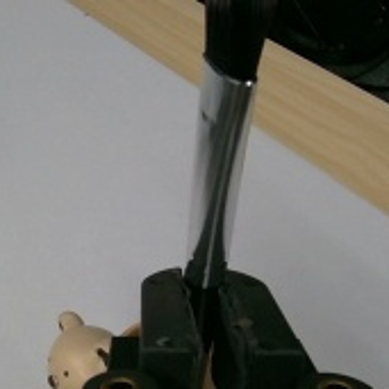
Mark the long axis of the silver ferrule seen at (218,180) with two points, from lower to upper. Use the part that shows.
(206,288) and (231,64)

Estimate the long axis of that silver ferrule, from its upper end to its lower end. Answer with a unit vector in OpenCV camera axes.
x=-0.07, y=0.87, z=0.49

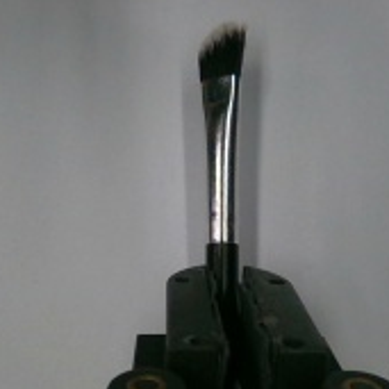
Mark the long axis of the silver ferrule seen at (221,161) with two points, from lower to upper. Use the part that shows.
(221,242) and (221,76)

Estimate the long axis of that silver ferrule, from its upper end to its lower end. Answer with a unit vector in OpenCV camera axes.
x=0.00, y=0.99, z=-0.17

